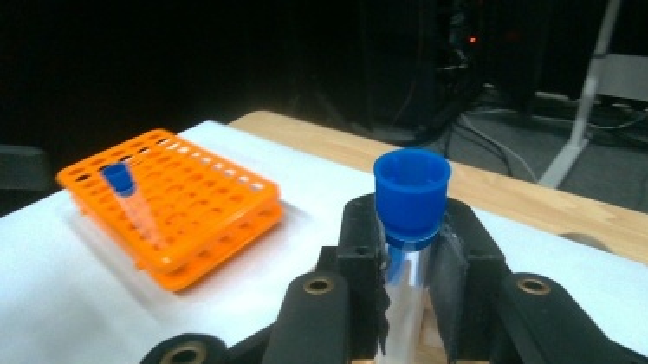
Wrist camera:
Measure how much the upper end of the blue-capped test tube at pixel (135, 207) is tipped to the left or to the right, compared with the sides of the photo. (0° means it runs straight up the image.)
Left by 29°.
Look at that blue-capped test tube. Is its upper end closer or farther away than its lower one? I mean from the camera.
Closer.
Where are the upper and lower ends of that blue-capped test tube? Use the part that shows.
(111, 165) and (158, 248)
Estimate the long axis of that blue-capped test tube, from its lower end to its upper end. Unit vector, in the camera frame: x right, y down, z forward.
[-0.05, -0.76, -0.65]
